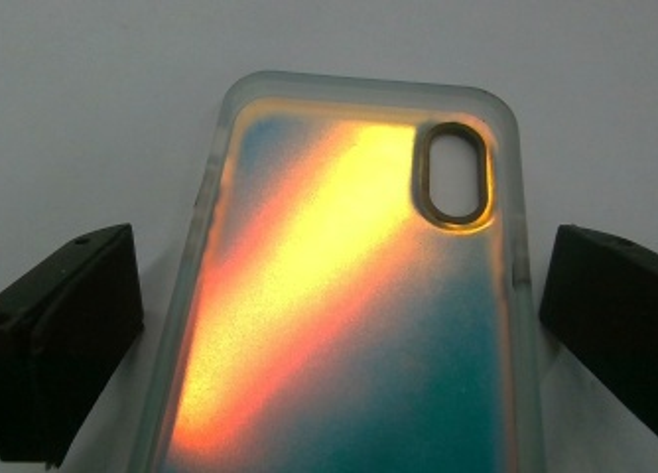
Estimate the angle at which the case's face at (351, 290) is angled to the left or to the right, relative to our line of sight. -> right by 6°
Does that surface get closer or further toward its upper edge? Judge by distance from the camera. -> further
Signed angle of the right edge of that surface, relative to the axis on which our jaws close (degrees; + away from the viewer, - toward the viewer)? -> -1
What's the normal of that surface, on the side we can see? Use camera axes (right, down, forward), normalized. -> x=0.05, y=-0.40, z=-0.92
